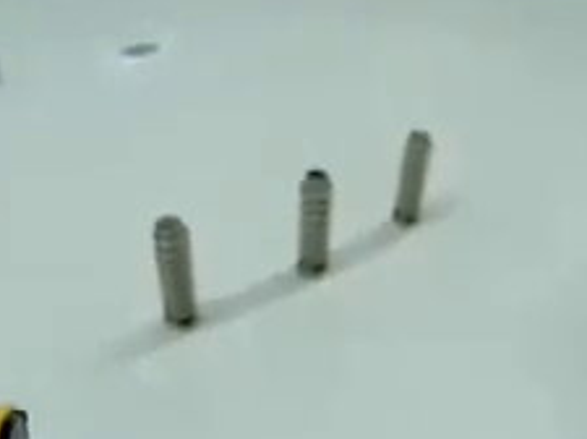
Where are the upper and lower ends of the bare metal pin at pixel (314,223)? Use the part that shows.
(317,170) and (311,275)
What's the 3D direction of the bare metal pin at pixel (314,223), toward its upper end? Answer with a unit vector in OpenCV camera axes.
(0.02, -0.80, -0.60)
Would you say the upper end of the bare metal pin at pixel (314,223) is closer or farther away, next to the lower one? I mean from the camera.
closer
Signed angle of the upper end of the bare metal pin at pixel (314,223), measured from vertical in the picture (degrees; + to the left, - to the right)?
-3
